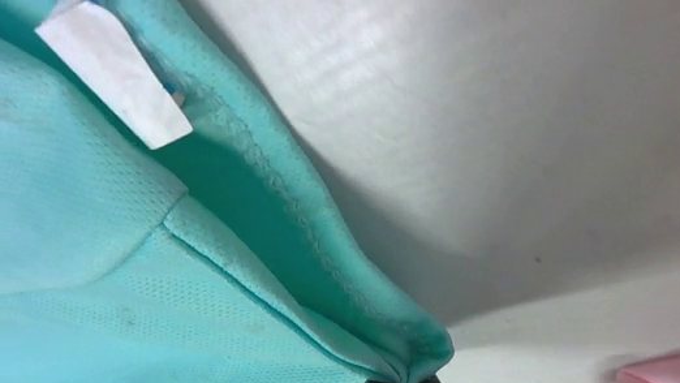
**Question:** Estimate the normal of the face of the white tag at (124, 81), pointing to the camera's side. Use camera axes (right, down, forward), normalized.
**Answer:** (-0.12, 0.50, -0.86)

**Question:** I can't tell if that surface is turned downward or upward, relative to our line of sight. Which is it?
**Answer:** Down.

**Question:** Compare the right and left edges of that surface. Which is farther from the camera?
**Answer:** Left.

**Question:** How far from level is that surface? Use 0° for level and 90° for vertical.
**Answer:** 14°.

